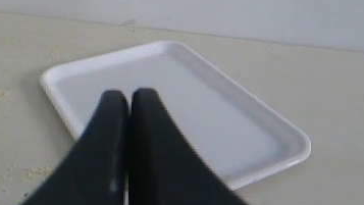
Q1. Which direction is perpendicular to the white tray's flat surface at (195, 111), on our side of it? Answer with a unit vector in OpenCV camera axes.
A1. [0.03, -0.84, -0.54]

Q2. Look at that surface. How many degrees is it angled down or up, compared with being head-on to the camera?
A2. 56 degrees up

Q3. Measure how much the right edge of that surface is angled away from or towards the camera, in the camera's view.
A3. 4 degrees away

